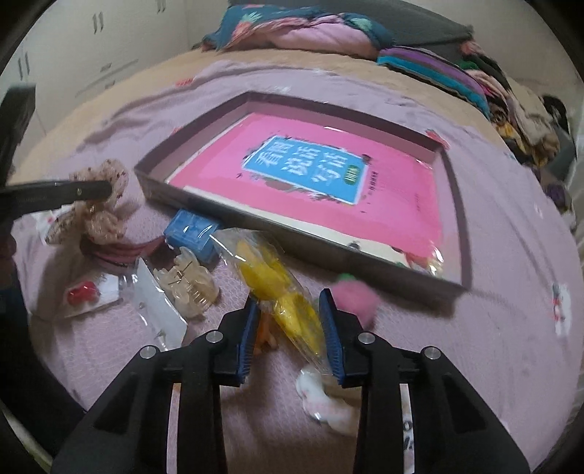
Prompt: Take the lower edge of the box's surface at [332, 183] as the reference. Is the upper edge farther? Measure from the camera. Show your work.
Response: Normal (right, down, forward): [0.05, -0.58, -0.82]
Result: yep

